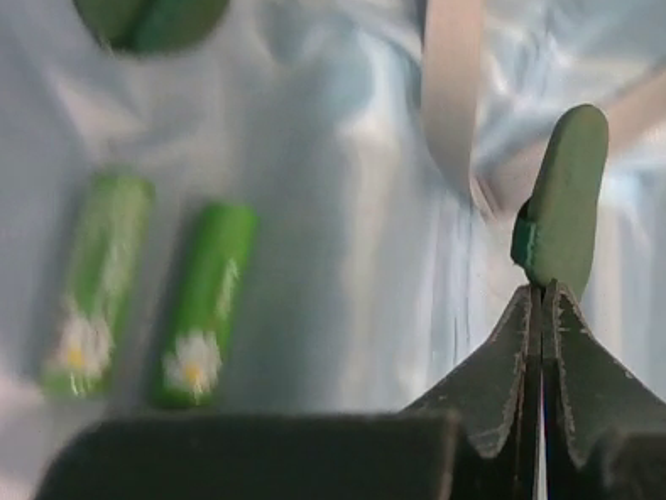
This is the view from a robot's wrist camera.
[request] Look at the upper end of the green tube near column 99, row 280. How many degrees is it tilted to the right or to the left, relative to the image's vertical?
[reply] right by 13 degrees
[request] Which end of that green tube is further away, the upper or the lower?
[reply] upper
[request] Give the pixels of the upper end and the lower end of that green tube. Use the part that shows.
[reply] column 124, row 171 and column 71, row 396
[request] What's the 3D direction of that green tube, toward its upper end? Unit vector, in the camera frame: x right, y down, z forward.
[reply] (0.11, -0.96, 0.25)
